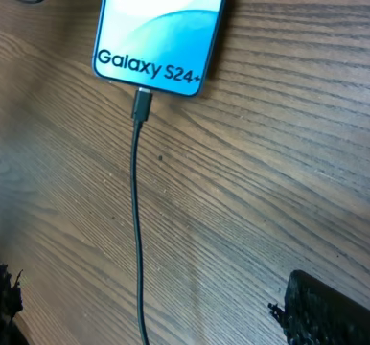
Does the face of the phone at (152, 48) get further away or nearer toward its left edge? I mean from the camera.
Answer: further away
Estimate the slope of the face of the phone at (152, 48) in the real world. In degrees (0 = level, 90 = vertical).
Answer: 29°
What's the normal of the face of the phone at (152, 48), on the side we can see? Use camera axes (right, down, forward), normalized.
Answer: x=-0.07, y=0.25, z=-0.96
